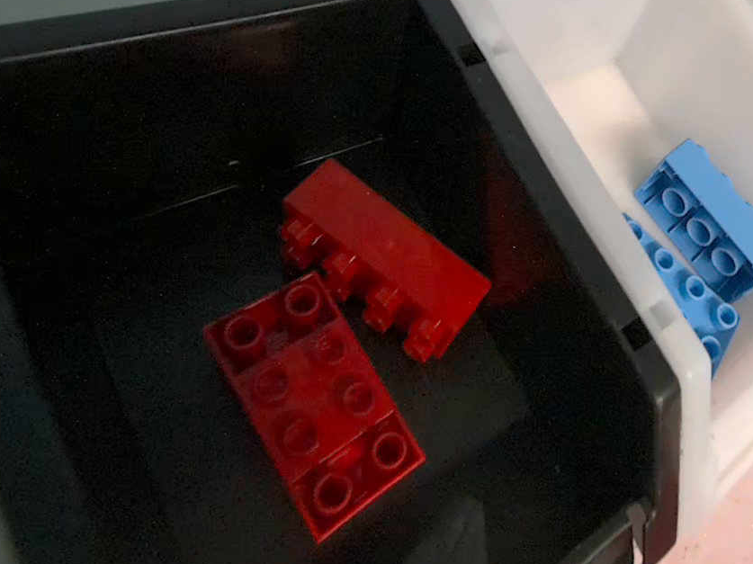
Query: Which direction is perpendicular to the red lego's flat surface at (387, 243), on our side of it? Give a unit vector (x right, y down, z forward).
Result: (0.02, -0.26, -0.96)
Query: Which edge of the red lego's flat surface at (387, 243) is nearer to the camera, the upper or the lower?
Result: Lower
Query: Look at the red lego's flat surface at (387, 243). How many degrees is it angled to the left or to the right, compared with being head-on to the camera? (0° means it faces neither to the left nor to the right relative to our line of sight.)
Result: Right by 2 deg
